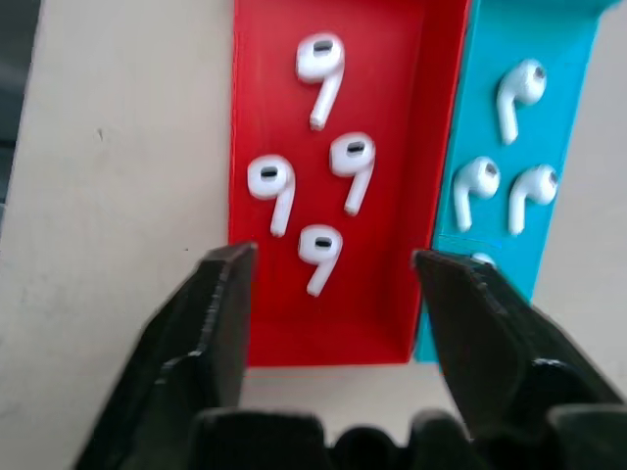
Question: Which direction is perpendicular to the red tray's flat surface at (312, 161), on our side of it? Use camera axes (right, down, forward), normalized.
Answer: [0.12, 0.27, -0.95]

